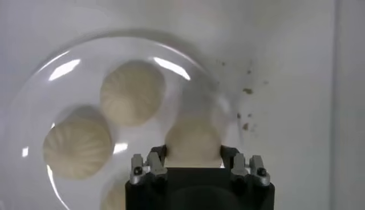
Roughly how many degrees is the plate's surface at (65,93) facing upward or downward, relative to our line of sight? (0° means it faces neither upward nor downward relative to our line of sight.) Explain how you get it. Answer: Normal (right, down, forward): x=0.14, y=0.05, z=-0.99
Result: 0°.
